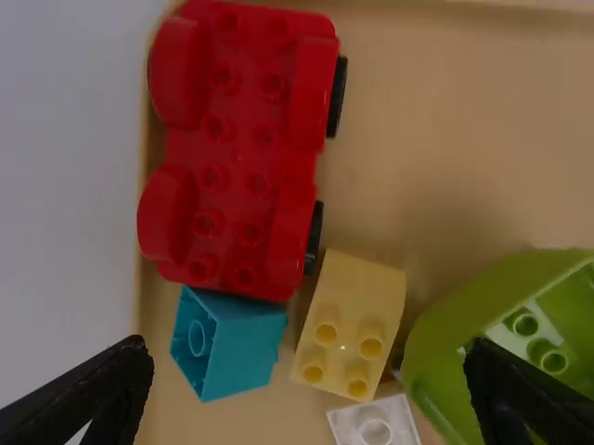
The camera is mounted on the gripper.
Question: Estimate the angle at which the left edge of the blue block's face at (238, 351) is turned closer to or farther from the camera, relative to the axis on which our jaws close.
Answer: Closer by 33°.

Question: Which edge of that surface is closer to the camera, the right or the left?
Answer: Left.

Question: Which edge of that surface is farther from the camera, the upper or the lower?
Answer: Lower.

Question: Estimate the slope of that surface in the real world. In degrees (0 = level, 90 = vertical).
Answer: 40°.

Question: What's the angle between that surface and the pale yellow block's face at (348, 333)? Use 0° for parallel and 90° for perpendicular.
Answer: 41°.

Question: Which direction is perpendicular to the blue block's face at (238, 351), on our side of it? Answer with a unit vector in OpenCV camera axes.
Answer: x=0.53, y=0.29, z=-0.80

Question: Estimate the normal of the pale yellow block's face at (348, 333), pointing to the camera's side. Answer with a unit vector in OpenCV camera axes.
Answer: x=-0.13, y=0.16, z=-0.98

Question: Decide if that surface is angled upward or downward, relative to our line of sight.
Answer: Down.

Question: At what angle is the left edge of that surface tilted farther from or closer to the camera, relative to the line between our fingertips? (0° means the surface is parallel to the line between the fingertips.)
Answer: Farther by 6°.

